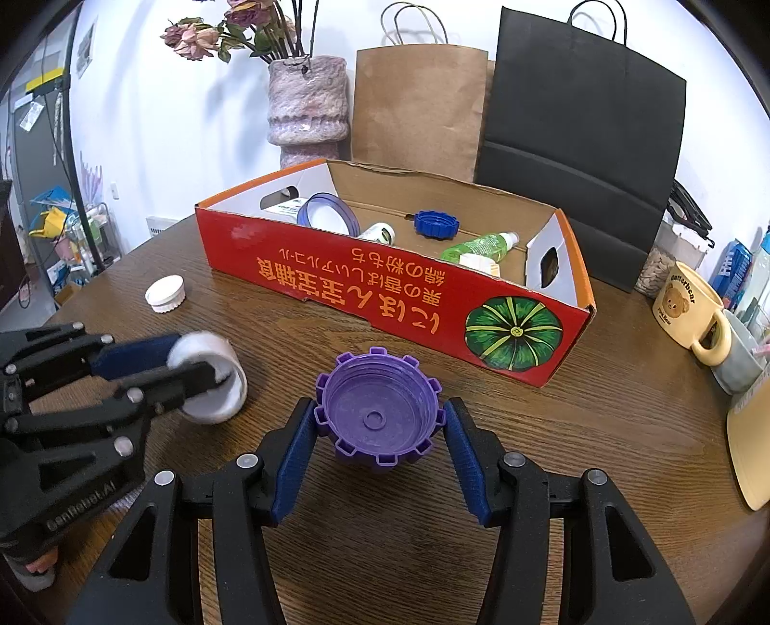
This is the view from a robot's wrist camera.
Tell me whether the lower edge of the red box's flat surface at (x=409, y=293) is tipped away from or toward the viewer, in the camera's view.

away from the viewer

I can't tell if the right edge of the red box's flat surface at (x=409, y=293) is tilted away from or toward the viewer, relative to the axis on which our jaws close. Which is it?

toward the viewer

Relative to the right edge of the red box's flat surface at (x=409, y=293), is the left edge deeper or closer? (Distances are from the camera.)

deeper

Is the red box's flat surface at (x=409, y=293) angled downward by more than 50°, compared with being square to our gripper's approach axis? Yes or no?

no

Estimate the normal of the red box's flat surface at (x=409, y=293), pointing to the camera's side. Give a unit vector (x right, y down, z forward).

x=-0.42, y=0.59, z=-0.69

